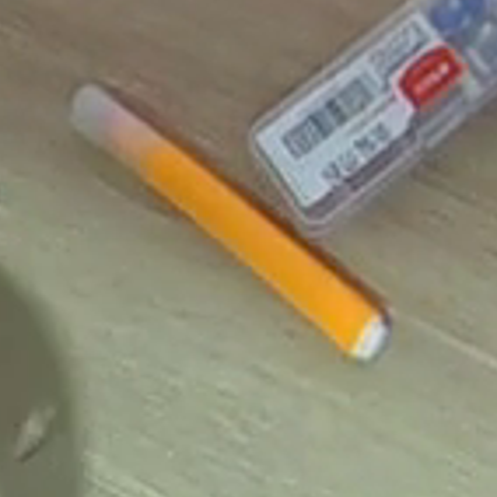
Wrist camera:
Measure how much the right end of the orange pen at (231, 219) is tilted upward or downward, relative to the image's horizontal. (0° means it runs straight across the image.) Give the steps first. Ends: right (381, 346); left (72, 97)
Result: down by 39 degrees
